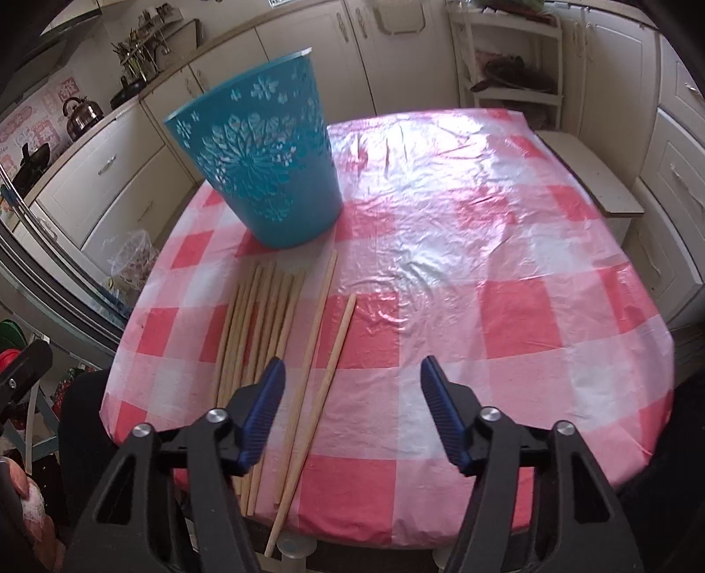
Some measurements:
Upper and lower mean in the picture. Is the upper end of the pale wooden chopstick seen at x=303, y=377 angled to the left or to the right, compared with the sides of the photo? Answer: right
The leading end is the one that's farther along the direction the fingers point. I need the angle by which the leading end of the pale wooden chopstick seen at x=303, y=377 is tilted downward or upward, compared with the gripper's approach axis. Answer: 43 degrees up
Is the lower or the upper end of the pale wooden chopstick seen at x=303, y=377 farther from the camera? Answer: upper
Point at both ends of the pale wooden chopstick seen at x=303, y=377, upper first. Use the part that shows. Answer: x=335, y=250 and x=276, y=502
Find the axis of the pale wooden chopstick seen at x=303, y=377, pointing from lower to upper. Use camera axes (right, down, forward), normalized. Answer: [0.16, -0.81, 0.56]
